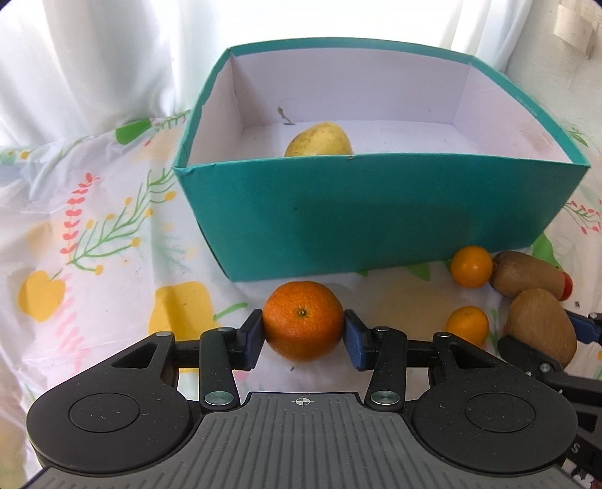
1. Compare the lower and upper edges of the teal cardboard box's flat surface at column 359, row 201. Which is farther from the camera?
lower
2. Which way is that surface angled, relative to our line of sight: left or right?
right
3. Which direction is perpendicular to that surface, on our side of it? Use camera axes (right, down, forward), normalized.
(0.08, 0.83, -0.55)
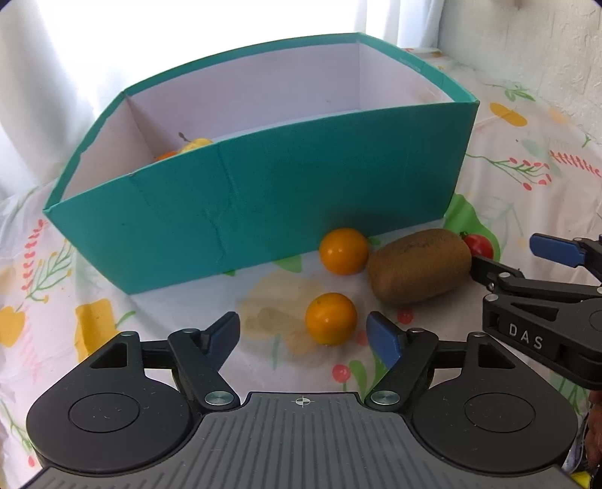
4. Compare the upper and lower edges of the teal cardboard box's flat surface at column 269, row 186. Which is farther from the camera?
lower
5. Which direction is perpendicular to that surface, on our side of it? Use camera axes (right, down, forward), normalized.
(0.23, 0.78, -0.58)
